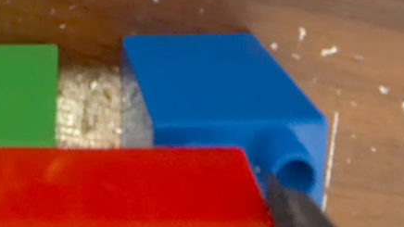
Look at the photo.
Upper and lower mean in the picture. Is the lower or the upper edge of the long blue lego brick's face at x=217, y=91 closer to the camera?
Lower
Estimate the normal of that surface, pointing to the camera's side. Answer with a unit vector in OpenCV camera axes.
[0.06, -0.86, -0.50]
